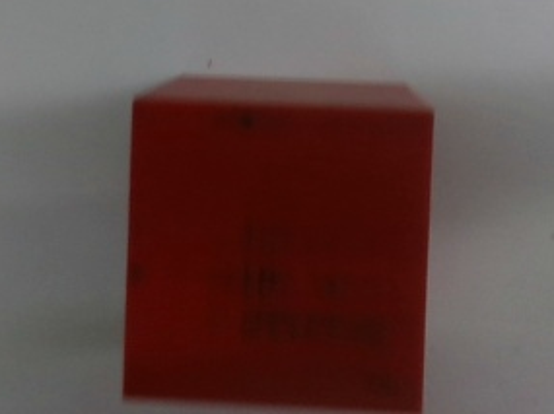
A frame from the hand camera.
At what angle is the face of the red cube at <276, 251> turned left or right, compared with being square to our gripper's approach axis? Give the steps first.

Normal (right, down, forward): (-0.01, 0.23, -0.97)
Fingers: (-0.01, -0.49, 0.87)
Result: 1° left.

